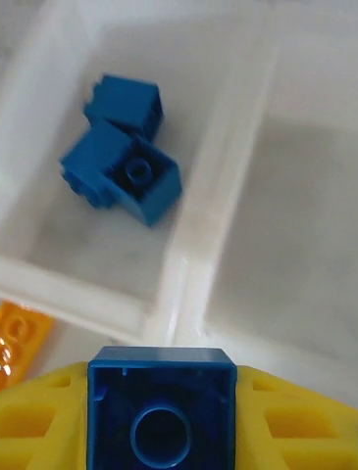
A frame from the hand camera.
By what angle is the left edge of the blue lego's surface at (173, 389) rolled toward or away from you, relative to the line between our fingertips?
away by 2 deg

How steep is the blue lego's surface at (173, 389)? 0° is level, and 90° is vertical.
14 deg

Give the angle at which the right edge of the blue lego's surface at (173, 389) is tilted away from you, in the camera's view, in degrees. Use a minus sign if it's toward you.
-1

